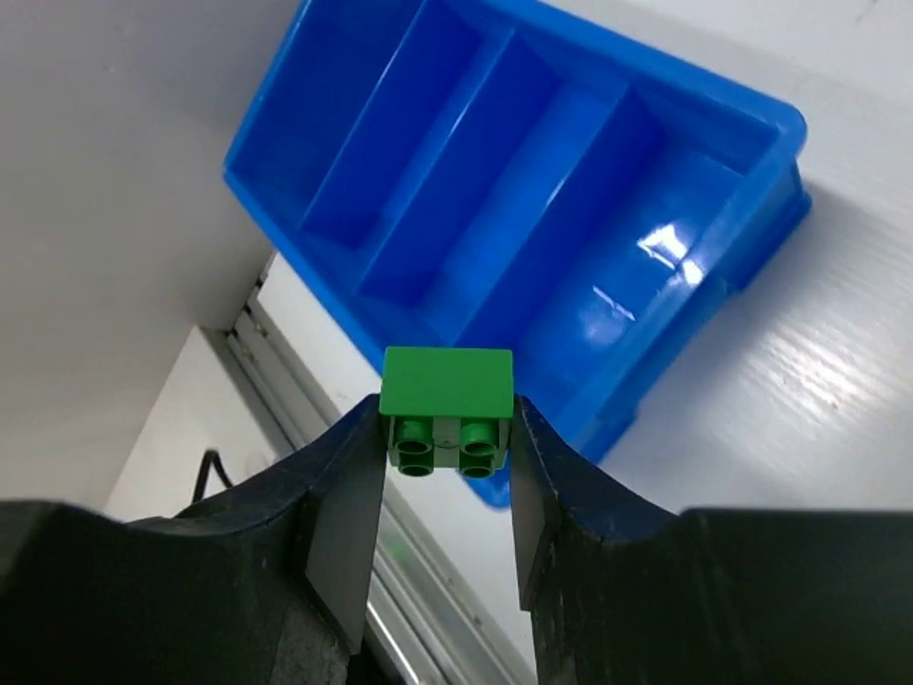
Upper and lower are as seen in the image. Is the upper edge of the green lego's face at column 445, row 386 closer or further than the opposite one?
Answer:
Further.
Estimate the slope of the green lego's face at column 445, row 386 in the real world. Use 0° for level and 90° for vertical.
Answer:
49°.
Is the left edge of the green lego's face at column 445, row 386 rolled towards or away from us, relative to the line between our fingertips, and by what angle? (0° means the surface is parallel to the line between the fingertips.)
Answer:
Towards by 3°.
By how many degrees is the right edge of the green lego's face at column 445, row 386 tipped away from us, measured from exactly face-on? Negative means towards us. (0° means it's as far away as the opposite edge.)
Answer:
1
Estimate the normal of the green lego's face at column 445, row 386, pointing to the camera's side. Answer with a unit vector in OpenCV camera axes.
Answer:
[0.03, -0.64, -0.77]
